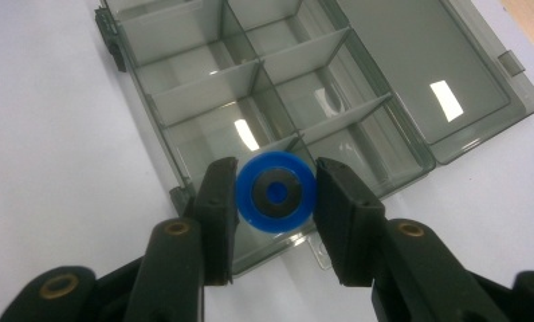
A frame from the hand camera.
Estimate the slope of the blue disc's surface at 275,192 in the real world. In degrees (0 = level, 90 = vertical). 17 deg
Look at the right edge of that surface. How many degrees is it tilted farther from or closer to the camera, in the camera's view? farther from the camera by 2 deg
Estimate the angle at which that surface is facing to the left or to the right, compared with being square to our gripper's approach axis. to the left by 4 deg
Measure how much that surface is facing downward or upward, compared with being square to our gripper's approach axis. upward by 19 deg
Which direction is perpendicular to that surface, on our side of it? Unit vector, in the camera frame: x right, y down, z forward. [0.00, -0.02, -1.00]
